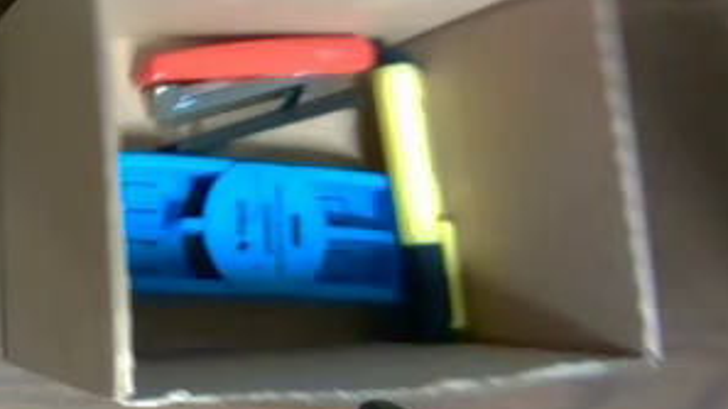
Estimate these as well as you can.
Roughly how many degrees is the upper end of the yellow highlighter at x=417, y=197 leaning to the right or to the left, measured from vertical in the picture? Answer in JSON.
{"direction": "left", "degrees": 11}

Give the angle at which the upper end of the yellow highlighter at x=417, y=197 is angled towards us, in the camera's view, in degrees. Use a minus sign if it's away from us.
-6

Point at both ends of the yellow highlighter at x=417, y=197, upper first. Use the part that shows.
x=390, y=62 and x=445, y=339

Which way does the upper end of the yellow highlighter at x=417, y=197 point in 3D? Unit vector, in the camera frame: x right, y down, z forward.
(-0.16, -0.98, 0.09)

